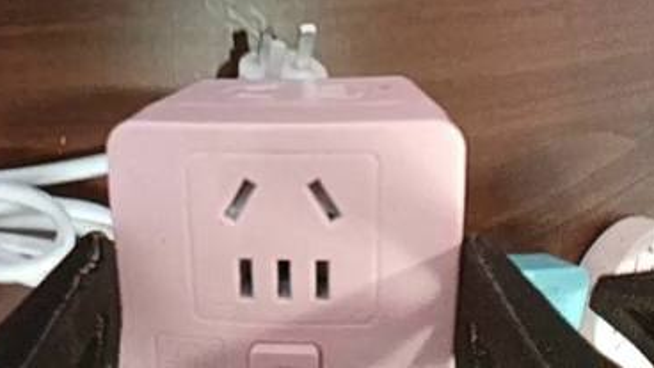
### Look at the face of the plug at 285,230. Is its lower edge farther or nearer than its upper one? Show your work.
Normal (right, down, forward): [-0.01, 0.29, -0.96]
Result: farther

